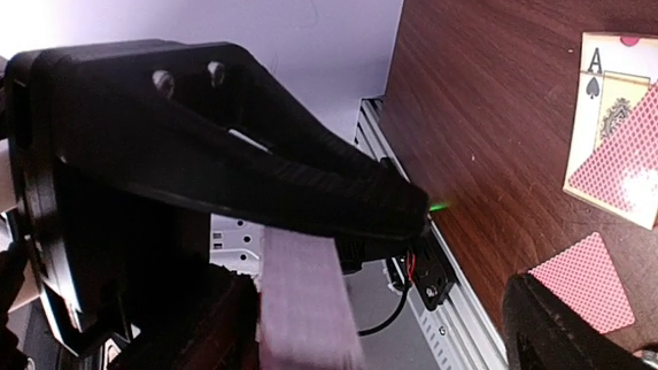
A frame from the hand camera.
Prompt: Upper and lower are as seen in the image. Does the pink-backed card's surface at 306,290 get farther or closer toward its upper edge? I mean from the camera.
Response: Farther.

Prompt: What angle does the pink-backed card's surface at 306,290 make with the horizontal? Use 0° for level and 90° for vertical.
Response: 83°.

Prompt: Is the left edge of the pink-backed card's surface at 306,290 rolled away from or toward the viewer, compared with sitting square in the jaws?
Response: Toward.

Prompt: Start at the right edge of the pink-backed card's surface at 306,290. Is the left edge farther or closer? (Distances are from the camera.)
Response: Closer.

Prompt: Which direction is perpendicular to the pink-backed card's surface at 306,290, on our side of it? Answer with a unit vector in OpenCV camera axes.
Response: (0.15, -0.89, -0.43)

